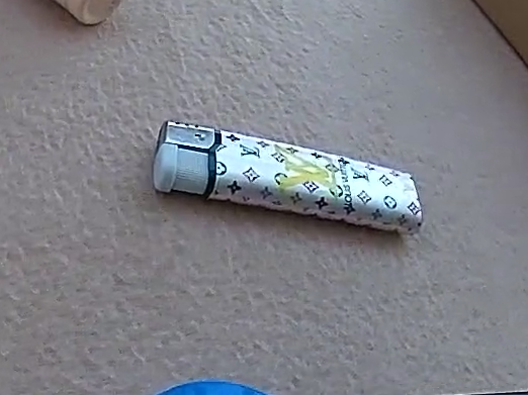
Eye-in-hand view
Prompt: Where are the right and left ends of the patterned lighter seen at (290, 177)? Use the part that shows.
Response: (424, 207) and (154, 155)

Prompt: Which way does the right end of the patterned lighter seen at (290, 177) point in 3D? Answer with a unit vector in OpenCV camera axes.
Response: [0.93, 0.16, 0.33]

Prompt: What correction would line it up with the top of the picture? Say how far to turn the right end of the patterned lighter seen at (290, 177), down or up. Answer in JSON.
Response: {"turn": "up", "degrees": 11}

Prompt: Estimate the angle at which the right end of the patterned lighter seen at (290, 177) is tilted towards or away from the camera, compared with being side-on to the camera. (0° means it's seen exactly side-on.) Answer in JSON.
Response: {"direction": "away", "degrees": 22}

